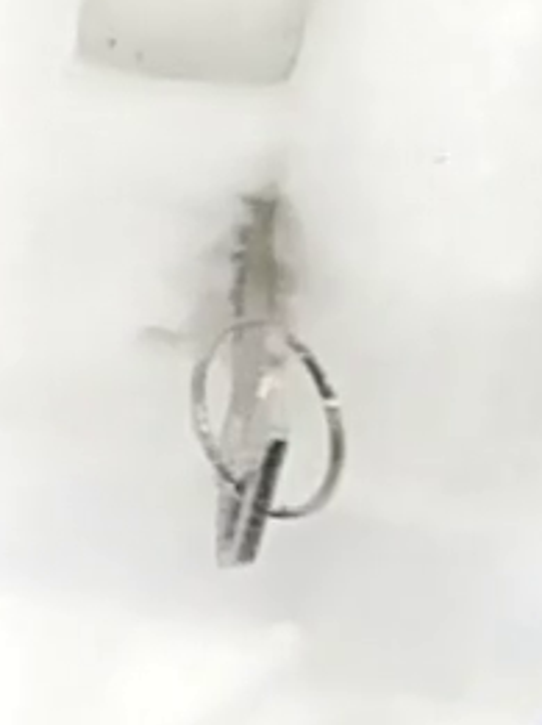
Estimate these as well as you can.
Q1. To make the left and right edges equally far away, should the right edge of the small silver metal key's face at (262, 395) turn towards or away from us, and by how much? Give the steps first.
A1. Normal (right, down, forward): x=0.02, y=0.28, z=-0.96
Result: Turn it 1° towards us

